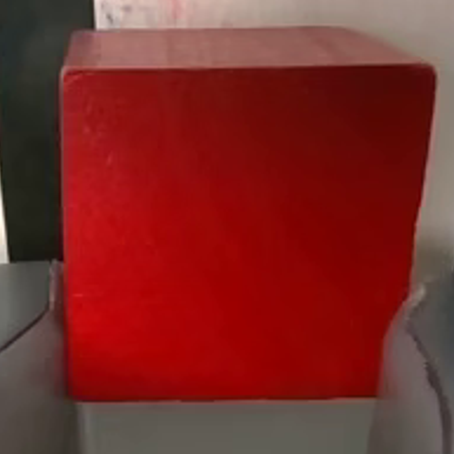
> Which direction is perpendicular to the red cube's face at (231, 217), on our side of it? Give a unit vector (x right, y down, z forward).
[0.09, 0.25, -0.96]
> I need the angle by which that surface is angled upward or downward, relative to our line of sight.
14° downward
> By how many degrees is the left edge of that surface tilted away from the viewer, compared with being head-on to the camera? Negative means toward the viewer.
-6
